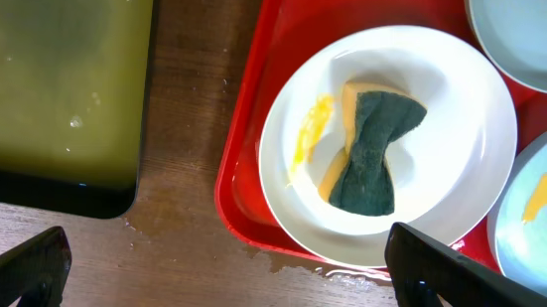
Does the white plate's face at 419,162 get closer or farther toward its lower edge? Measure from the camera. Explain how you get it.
Normal (right, down, forward): x=0.10, y=0.32, z=-0.94
Result: farther
